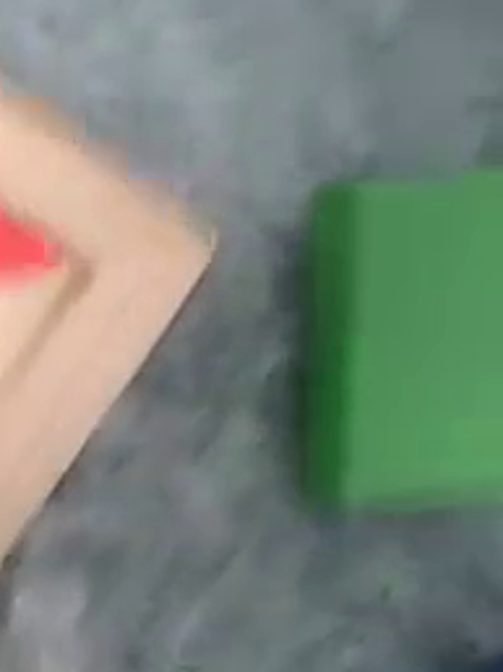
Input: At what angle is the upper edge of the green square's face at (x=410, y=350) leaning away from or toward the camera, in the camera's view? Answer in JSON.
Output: {"direction": "toward", "degrees": 3}
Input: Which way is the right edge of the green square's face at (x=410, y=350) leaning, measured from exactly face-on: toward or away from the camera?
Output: away
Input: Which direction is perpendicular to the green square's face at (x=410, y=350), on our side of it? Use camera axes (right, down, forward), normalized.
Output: [0.42, 0.02, -0.91]
